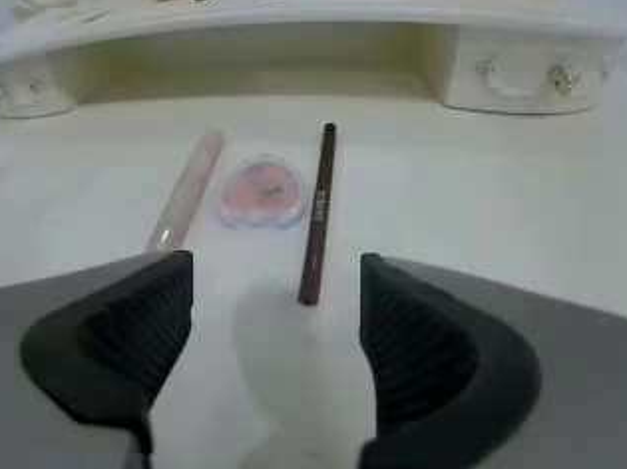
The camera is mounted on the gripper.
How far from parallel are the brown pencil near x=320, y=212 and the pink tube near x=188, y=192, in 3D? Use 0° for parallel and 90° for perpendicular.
4°
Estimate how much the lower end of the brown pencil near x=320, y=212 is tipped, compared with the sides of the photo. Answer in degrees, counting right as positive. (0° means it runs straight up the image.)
-7
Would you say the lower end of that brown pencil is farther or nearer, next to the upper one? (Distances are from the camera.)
nearer
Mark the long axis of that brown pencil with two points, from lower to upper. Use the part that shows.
x=307, y=305 and x=330, y=123
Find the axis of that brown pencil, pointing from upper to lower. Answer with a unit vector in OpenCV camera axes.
x=-0.13, y=0.84, z=-0.53
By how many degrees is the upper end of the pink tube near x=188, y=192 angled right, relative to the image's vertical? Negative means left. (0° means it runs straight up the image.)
24
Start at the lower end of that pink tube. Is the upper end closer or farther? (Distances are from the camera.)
farther
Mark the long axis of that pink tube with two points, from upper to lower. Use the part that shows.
x=217, y=130 and x=159, y=257
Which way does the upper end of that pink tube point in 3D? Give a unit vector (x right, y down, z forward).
x=0.05, y=-0.84, z=0.54
